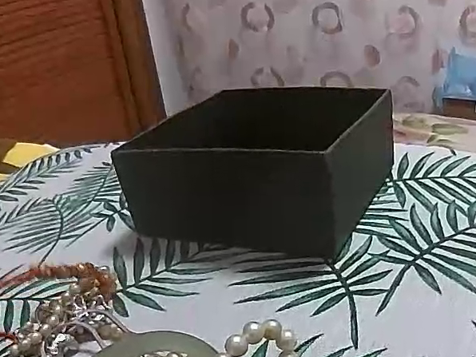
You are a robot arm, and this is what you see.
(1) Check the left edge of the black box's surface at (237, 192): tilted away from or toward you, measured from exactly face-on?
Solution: away from me
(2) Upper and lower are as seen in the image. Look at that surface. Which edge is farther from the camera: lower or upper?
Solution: the lower edge
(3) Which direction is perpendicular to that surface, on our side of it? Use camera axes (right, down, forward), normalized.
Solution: x=-0.46, y=0.43, z=-0.78
